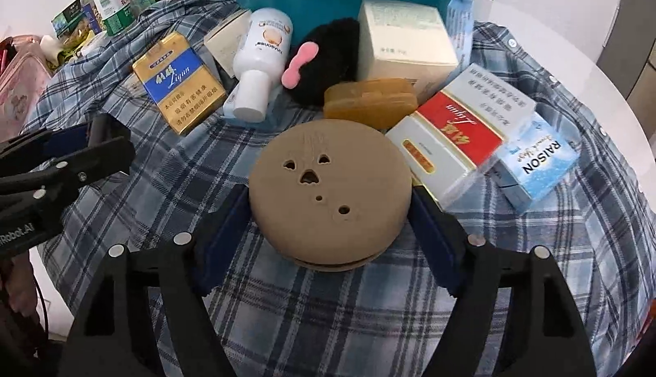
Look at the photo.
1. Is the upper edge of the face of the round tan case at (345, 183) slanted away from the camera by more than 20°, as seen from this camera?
yes
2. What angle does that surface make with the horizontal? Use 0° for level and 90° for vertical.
8°
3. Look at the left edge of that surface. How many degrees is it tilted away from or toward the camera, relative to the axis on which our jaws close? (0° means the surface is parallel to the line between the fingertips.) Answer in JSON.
{"direction": "away", "degrees": 6}
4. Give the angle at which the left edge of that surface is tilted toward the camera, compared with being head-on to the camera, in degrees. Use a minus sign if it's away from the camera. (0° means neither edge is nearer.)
-3
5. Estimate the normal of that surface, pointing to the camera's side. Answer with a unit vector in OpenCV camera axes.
x=-0.09, y=-0.56, z=-0.83
